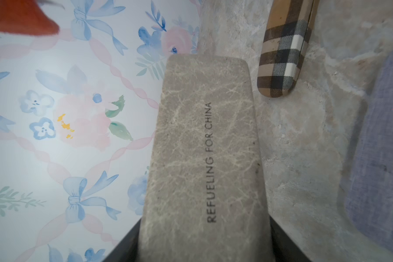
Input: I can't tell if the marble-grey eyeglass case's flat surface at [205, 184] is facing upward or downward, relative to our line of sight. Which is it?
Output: Upward
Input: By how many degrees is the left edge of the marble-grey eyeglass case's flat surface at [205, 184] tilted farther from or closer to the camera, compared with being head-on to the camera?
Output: 1° farther from the camera
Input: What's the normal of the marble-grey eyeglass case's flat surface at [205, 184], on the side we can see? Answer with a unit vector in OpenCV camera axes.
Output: x=-0.07, y=-0.50, z=-0.86
